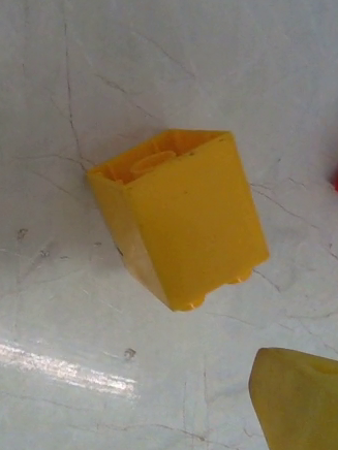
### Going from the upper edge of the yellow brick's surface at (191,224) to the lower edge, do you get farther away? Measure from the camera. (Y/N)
Y

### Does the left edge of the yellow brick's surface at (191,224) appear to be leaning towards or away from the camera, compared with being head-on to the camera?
Towards.

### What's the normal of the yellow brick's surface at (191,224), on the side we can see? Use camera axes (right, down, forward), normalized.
x=0.44, y=0.24, z=-0.87

